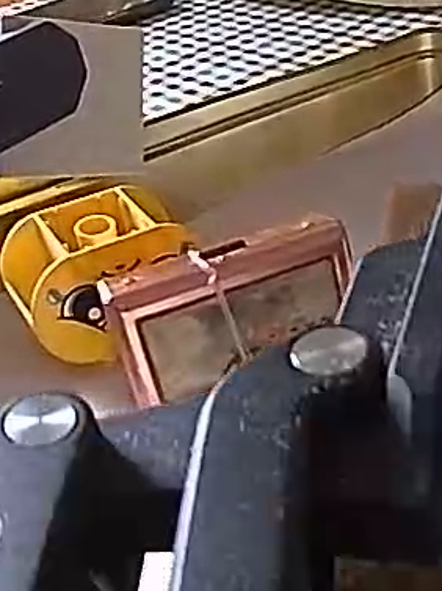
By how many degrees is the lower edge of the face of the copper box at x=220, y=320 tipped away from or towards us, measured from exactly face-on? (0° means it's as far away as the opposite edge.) 24 deg away
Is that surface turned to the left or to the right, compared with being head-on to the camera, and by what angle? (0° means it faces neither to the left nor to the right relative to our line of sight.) 21 deg right
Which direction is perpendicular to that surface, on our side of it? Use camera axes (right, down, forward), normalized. [0.33, 0.37, -0.87]
